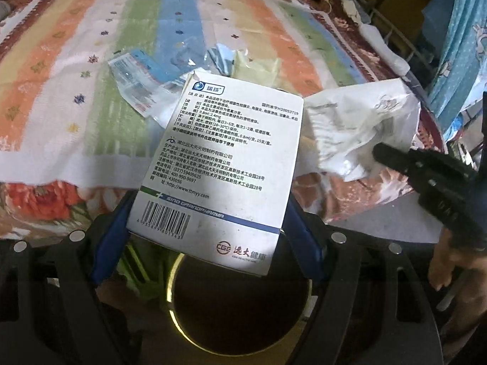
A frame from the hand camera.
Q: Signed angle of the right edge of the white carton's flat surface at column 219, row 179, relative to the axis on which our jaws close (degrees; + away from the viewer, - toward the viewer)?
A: -4
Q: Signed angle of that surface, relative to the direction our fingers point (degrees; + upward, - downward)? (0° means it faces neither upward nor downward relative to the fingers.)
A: 40
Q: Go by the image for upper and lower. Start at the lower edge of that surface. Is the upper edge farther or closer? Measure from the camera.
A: farther
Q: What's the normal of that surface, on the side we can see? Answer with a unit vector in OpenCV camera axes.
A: x=0.10, y=-0.22, z=-0.97
